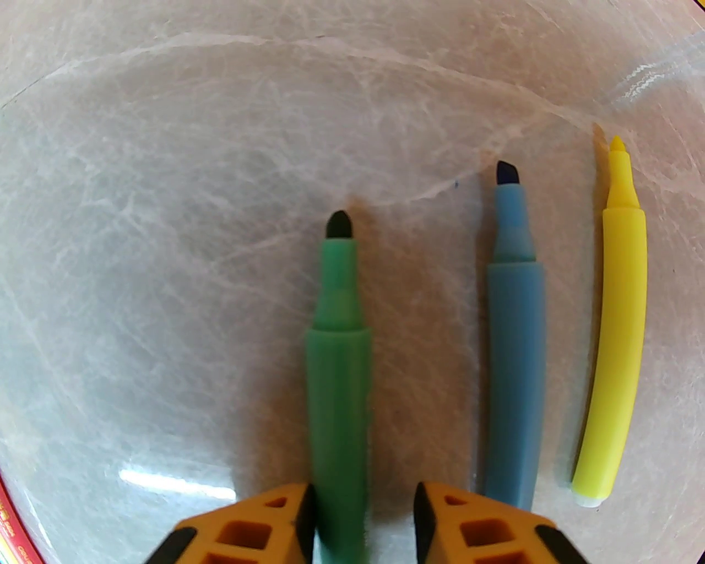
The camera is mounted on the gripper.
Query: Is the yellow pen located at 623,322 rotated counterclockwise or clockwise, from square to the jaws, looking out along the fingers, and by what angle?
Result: 4 deg clockwise
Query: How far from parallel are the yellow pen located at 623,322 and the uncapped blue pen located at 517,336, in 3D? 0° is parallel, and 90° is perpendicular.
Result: 7 deg
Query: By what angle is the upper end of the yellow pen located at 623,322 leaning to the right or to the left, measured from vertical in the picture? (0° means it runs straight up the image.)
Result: 5 deg to the right
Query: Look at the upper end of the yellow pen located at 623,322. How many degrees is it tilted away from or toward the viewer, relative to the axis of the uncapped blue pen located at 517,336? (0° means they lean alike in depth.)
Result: 3 deg away from the viewer
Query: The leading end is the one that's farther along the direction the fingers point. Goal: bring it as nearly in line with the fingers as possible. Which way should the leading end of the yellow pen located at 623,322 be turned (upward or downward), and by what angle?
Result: turn it 65 deg downward
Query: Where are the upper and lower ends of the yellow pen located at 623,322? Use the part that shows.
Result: 614,136 and 584,505
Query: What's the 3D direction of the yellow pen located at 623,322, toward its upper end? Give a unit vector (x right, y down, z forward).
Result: x=0.05, y=-1.00, z=0.01
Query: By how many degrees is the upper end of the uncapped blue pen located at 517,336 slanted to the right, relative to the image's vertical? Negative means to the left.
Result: -1
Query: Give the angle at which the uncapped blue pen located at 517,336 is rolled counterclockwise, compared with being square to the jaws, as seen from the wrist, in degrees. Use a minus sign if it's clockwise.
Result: 3
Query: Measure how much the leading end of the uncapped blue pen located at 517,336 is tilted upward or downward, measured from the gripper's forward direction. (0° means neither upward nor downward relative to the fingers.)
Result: 64 deg upward
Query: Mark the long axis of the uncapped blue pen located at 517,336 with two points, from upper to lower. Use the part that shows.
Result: 501,161 and 507,510
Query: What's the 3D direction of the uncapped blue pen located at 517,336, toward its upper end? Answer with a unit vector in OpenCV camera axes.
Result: x=-0.06, y=-1.00, z=0.03
